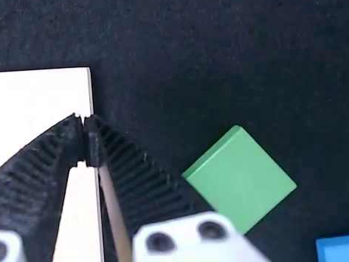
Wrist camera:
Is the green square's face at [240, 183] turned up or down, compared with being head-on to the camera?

Down.

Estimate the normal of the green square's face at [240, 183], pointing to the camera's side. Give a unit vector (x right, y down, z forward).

[0.14, 0.18, -0.97]

